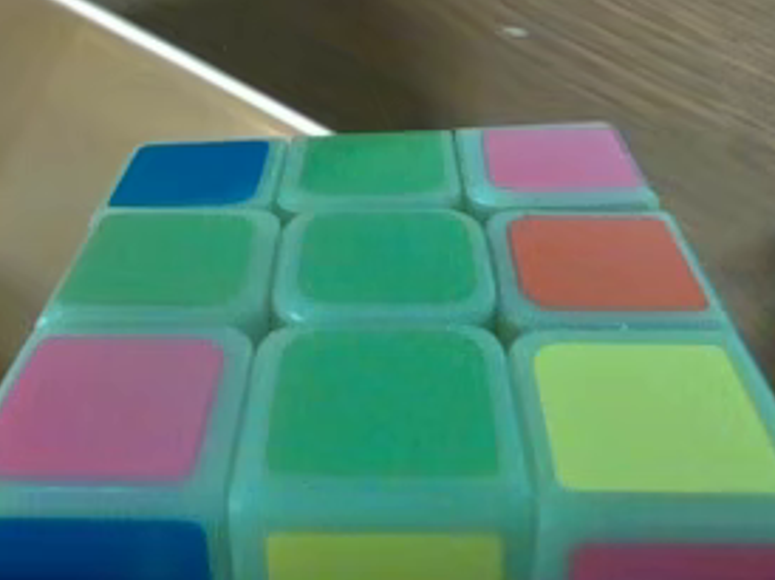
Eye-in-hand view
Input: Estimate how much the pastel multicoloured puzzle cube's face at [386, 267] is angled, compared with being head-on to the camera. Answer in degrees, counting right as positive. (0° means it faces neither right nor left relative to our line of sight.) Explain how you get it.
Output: Normal (right, down, forward): (-0.04, -0.80, -0.60)
Result: -4
